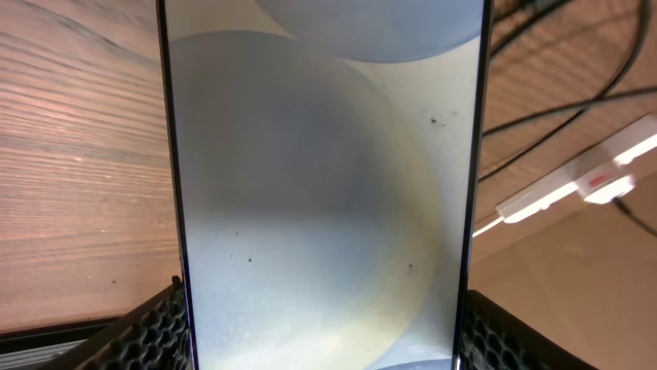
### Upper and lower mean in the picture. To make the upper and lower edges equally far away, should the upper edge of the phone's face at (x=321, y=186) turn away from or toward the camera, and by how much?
turn it away from the camera by 12 deg

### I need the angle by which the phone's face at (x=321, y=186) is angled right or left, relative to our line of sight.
left by 2 deg

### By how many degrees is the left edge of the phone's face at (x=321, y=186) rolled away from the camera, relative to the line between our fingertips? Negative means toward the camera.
1

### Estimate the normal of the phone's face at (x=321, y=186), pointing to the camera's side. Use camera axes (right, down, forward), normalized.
x=-0.01, y=0.21, z=-0.98

